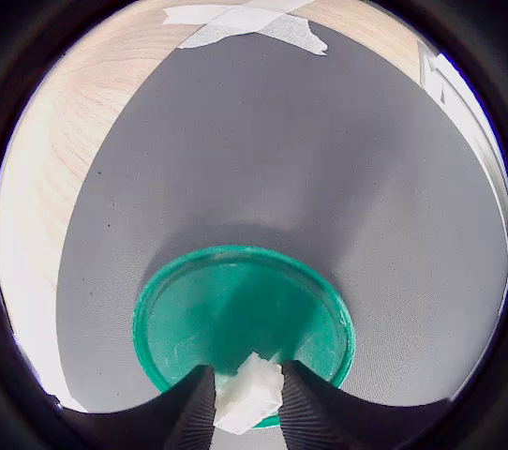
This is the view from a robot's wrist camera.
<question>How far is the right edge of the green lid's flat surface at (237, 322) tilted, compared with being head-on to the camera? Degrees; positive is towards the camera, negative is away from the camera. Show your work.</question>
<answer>Normal (right, down, forward): x=-0.05, y=0.03, z=-1.00
Result: 7</answer>
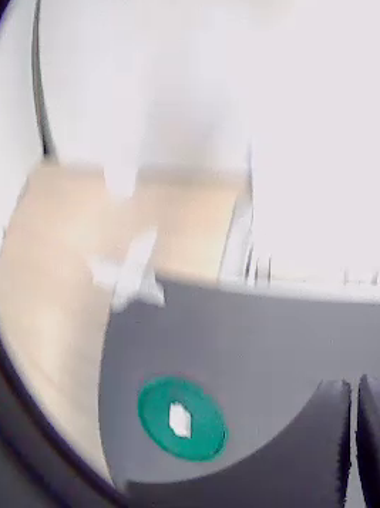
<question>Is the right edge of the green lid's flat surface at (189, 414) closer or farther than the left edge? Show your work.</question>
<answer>Normal (right, down, forward): x=-0.22, y=-0.60, z=-0.77
Result: Closer.</answer>
